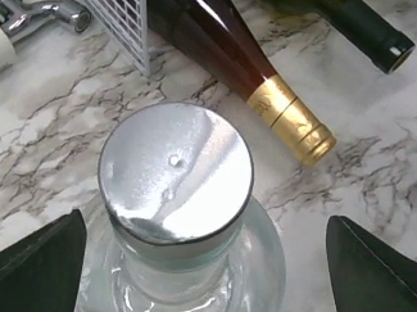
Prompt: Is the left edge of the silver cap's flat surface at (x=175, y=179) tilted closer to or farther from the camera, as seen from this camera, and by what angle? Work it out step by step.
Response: Normal (right, down, forward): [0.07, -0.41, -0.91]
Result: Closer by 1°.

